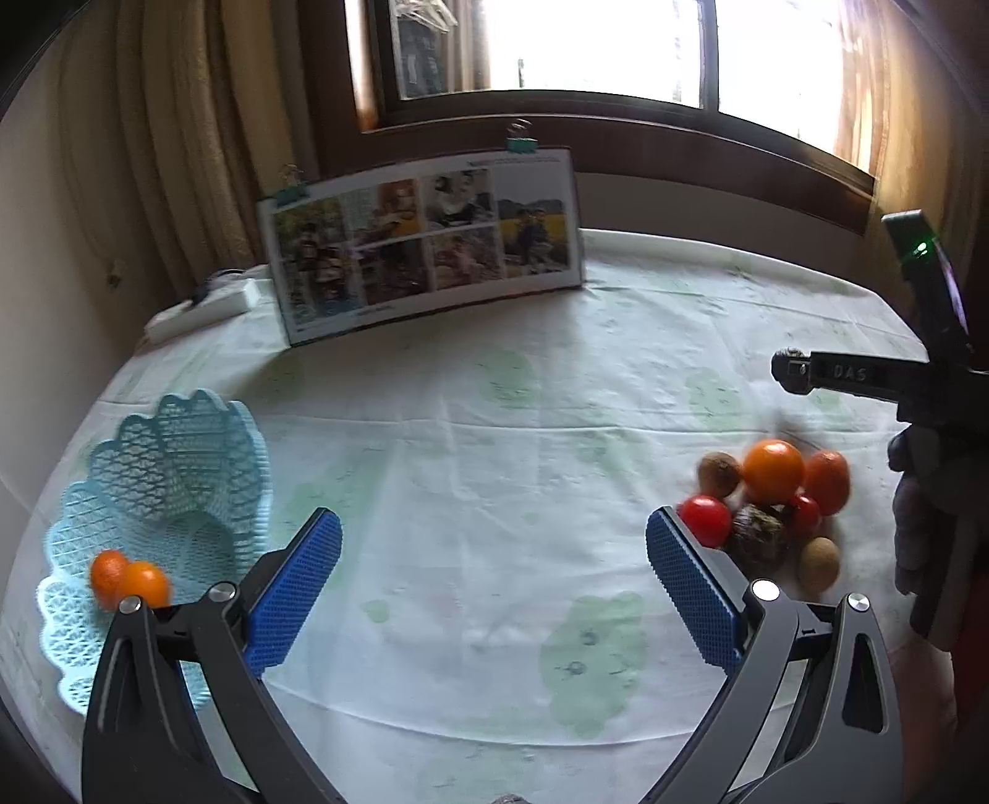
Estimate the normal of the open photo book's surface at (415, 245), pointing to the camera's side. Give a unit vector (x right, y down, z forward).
x=0.23, y=0.41, z=-0.88
